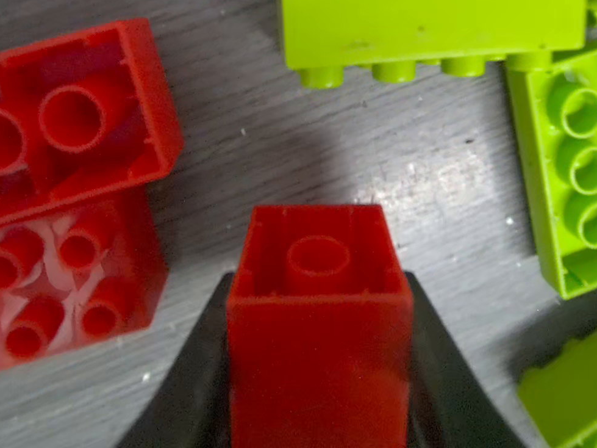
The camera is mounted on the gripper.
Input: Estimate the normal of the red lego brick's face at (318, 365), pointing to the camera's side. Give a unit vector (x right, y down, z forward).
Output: (0.00, 0.48, -0.88)
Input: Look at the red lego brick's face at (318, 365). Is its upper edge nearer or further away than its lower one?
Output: Nearer
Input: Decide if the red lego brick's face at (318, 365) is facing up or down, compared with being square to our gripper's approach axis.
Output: Up
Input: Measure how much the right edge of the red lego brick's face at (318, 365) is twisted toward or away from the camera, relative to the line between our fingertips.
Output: Away from the camera by 1°
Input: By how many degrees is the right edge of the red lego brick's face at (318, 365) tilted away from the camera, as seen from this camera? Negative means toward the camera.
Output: 3
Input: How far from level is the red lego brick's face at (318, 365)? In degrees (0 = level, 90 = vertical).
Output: 6°
